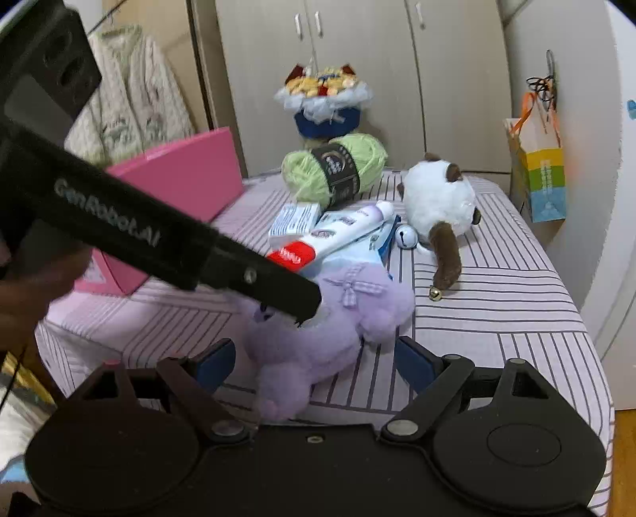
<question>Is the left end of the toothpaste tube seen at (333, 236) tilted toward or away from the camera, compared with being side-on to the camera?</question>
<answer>Toward.</answer>
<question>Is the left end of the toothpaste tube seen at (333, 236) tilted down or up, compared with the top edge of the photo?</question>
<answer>Down.</answer>
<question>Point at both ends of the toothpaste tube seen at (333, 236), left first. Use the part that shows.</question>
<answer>(273, 267) and (393, 206)</answer>
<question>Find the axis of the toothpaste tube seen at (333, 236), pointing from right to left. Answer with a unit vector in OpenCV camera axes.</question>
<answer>x=-0.78, y=0.42, z=-0.45</answer>
